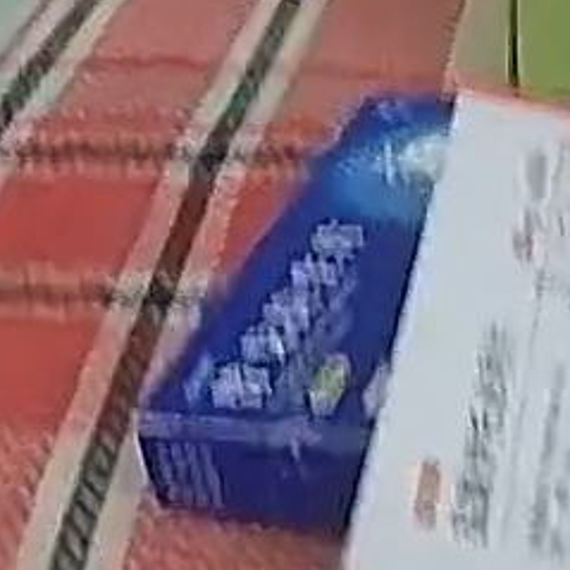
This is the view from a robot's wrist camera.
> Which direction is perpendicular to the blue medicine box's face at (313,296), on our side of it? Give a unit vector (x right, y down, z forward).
(-0.12, -0.84, -0.53)
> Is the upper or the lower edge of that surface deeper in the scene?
The upper edge.
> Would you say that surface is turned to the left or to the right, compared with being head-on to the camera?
To the left.
